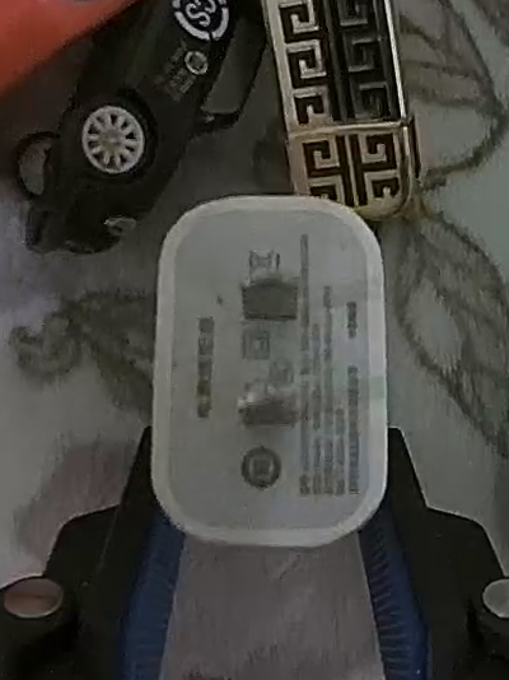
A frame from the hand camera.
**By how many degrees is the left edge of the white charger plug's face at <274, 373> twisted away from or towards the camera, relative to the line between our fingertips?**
4 degrees away

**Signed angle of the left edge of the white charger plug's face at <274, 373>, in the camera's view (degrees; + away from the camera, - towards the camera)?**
3

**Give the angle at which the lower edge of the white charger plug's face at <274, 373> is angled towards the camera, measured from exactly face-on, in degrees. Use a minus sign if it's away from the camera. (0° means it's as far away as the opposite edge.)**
6

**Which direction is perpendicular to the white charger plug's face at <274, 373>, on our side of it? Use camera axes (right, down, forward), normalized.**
(-0.08, -0.14, -0.99)

